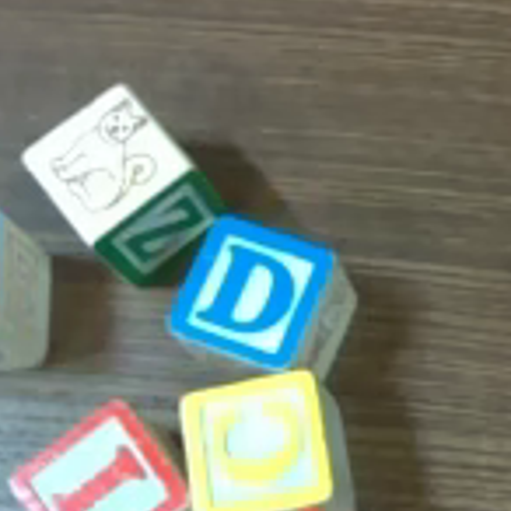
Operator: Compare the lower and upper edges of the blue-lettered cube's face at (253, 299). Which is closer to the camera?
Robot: lower
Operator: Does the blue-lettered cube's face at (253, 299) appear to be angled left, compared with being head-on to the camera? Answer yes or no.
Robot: yes
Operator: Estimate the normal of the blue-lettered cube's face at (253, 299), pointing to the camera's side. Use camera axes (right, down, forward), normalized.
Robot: [-0.25, -0.37, -0.89]
